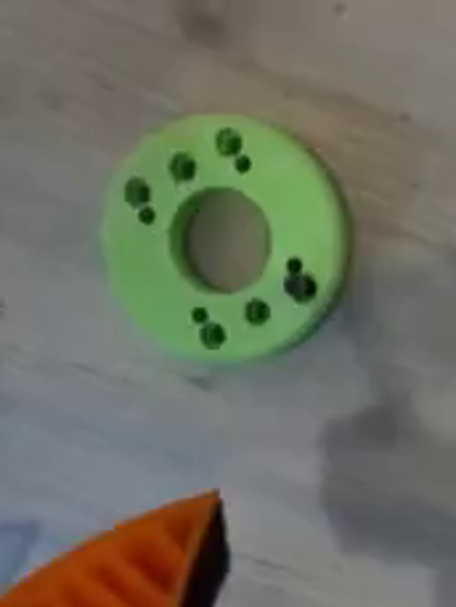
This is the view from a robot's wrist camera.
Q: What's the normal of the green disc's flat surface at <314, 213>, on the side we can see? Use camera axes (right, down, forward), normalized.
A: [-0.22, 0.09, -0.97]
